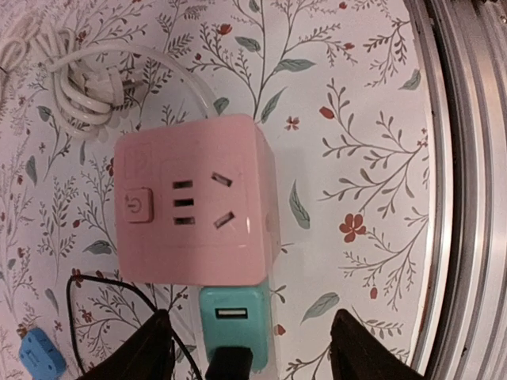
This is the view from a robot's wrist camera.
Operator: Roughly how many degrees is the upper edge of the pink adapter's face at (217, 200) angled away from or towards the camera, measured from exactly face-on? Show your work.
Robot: Normal (right, down, forward): (-0.15, -0.06, -0.99)
Result: 1 deg away
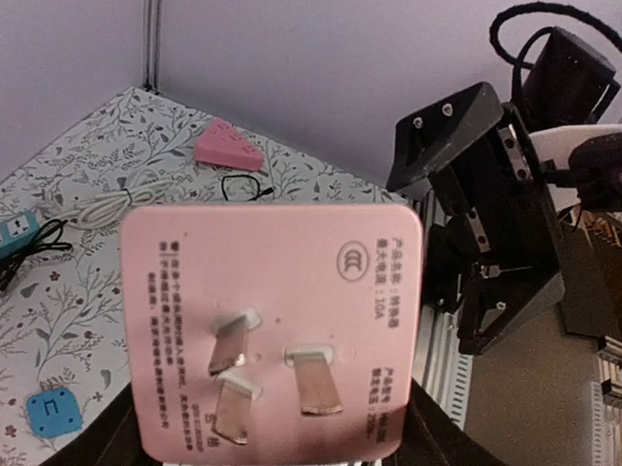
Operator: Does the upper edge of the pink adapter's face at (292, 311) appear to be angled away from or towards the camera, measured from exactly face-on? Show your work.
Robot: Normal (right, down, forward): (0.12, 0.11, -0.99)
Result: towards
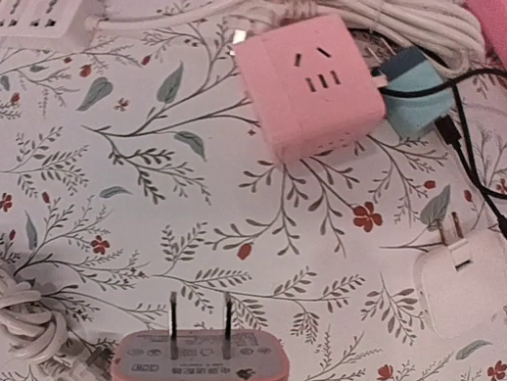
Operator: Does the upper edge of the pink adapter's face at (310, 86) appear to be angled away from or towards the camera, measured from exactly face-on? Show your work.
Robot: Normal (right, down, forward): (-0.08, -0.08, -0.99)
Result: away
